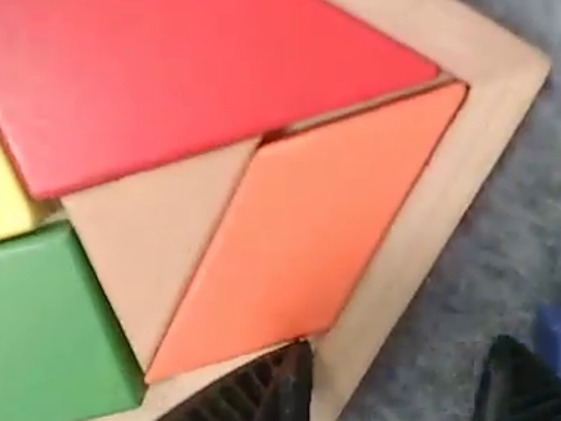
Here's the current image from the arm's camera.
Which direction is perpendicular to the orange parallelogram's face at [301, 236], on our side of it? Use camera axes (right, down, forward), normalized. [-0.08, 0.32, -0.94]
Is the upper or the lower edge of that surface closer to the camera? upper
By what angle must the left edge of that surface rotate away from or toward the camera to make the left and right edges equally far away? turn it 3 deg toward the camera
